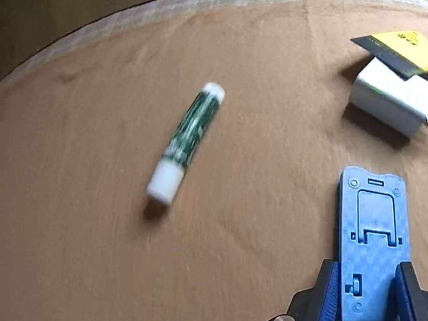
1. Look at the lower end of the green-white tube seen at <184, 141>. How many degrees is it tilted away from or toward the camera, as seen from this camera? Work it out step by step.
Ends: lower <157, 201>; upper <218, 84>
Axis, upper to lower (right, down, forward): [-0.39, 0.84, -0.38]
Result: Toward by 24°.
